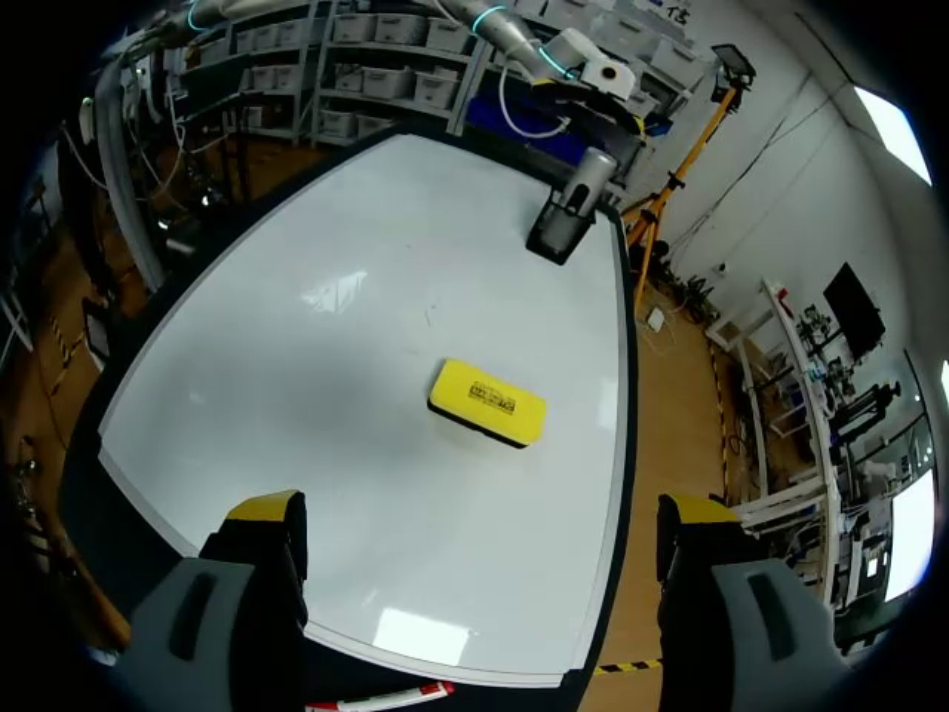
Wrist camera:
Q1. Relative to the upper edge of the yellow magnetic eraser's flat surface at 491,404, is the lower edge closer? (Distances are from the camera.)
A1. yes

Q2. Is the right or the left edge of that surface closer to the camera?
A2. the left edge

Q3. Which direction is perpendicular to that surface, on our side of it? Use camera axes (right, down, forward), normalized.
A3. [0.20, -0.46, -0.87]

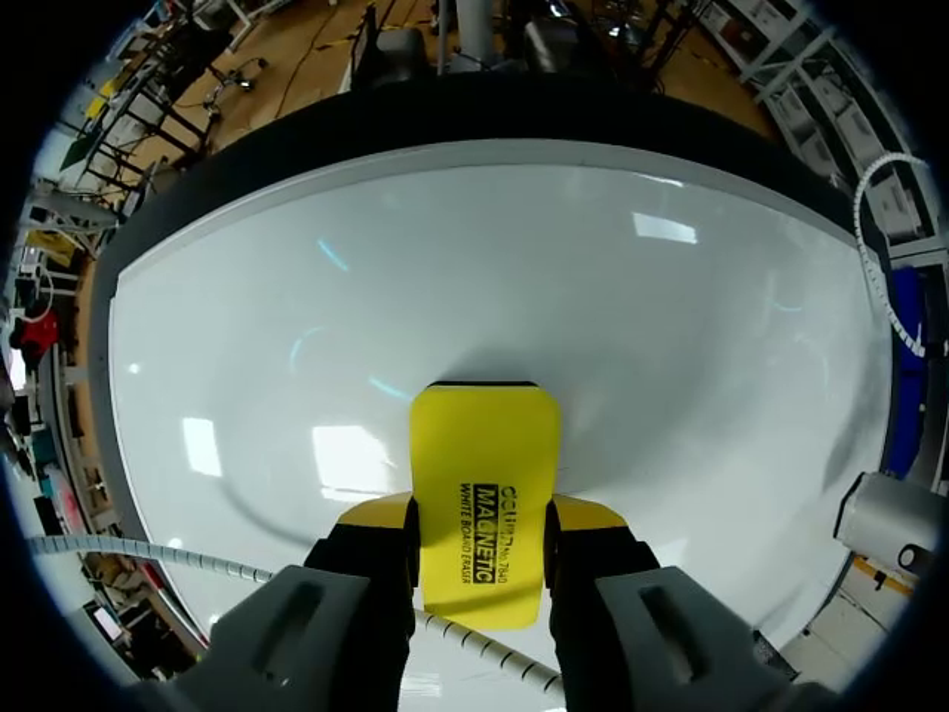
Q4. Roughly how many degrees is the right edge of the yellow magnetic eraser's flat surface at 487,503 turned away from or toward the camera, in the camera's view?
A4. 0°

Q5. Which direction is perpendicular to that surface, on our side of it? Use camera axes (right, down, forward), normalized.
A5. [-0.04, -0.06, -1.00]

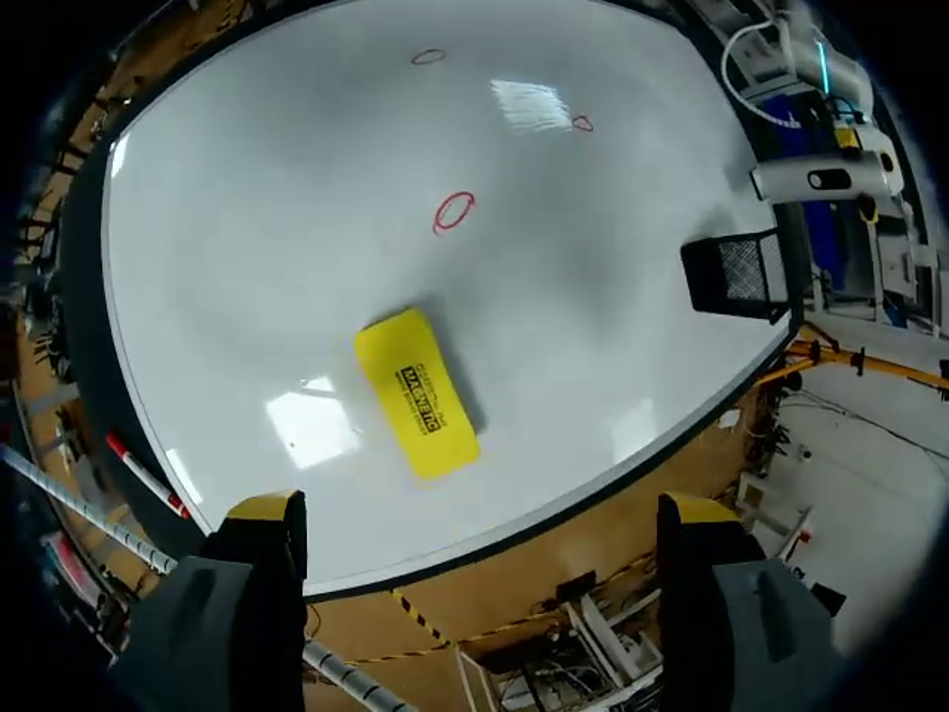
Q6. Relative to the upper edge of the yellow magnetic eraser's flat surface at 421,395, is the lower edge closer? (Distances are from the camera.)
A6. no

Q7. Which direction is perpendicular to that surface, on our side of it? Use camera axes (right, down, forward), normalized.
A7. [0.18, 0.13, -0.97]

